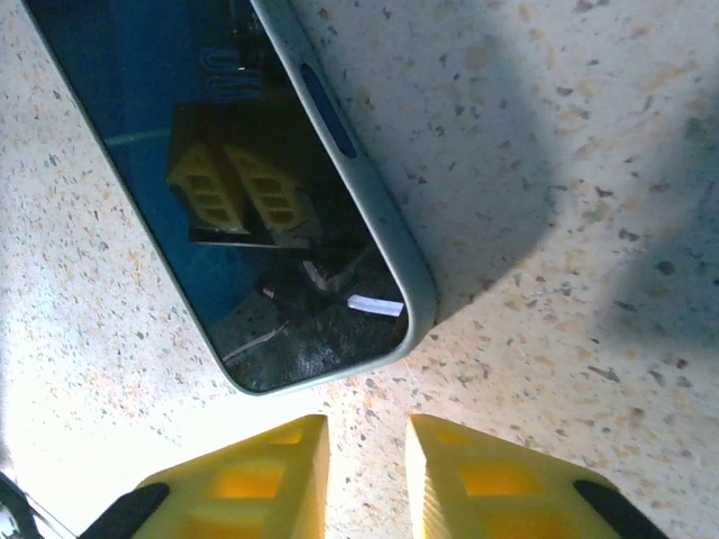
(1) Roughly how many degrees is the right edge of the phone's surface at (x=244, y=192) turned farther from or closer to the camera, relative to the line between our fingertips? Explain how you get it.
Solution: Normal (right, down, forward): x=-0.51, y=0.28, z=-0.81
Line between the fingertips: x=1.00, y=-0.01, z=-0.01
Result: 30 degrees closer.
